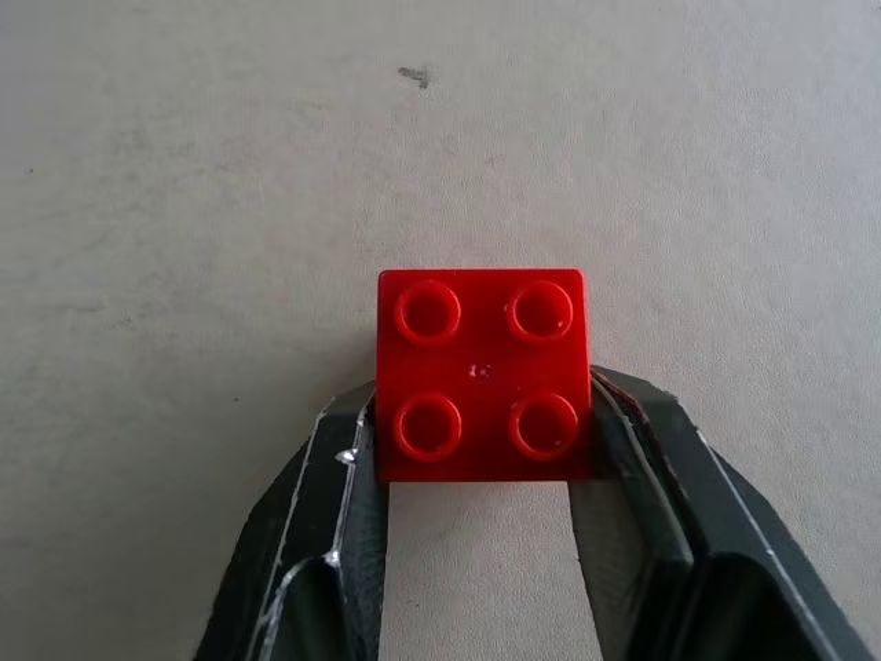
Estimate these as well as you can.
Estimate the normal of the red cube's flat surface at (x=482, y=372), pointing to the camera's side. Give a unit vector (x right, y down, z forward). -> (-0.07, -0.10, -0.99)
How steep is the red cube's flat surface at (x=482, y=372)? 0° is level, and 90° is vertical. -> 11 degrees
